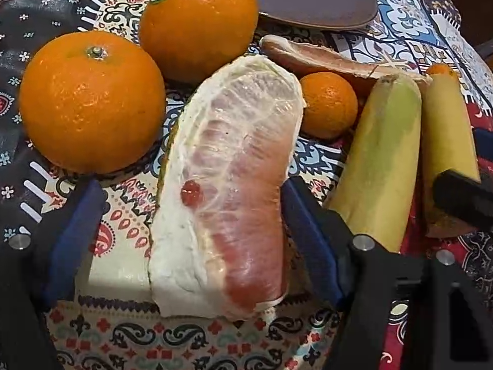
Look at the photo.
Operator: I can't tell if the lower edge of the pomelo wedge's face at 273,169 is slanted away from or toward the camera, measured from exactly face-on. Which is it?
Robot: Toward
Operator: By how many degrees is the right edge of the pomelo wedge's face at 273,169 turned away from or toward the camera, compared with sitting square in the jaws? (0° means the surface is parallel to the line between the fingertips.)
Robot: Away by 6°
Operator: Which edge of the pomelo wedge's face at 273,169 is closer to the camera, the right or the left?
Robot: Left
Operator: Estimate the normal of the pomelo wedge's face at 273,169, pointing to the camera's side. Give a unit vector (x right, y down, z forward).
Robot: [0.27, -0.28, -0.92]
